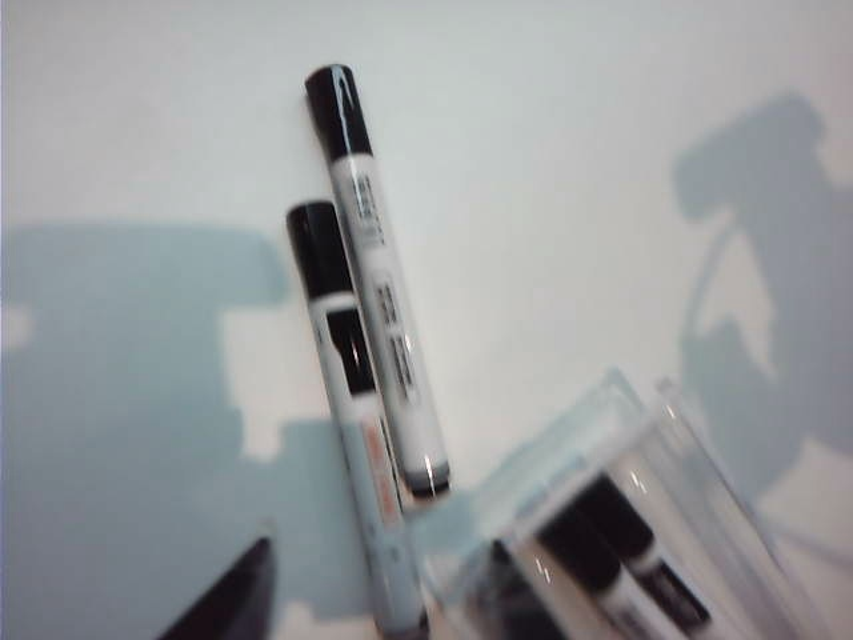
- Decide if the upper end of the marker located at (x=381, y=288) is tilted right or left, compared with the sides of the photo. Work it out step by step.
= Ends: upper (x=328, y=66); lower (x=430, y=497)
Result: left
